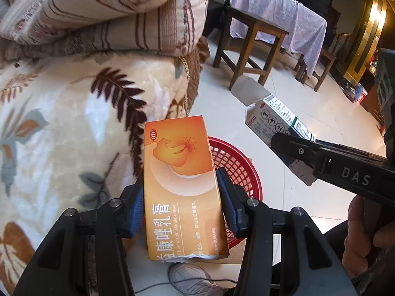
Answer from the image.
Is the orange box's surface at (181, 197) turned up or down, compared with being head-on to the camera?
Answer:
up
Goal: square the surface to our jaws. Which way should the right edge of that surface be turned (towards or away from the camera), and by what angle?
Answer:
turn it 2° away from the camera
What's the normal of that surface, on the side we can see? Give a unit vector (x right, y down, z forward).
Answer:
x=0.05, y=-0.50, z=-0.86
